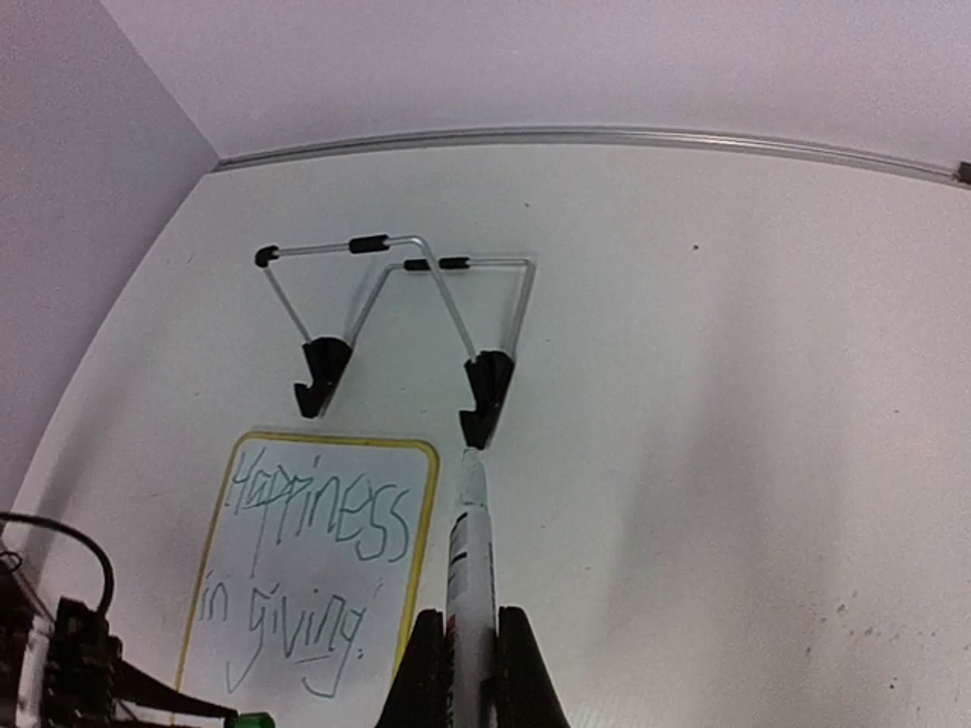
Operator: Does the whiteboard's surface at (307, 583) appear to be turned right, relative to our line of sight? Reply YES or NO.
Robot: NO
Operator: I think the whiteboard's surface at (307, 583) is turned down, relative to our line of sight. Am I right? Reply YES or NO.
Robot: NO
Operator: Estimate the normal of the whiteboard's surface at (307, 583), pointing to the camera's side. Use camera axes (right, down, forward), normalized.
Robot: (-0.29, -0.49, -0.82)
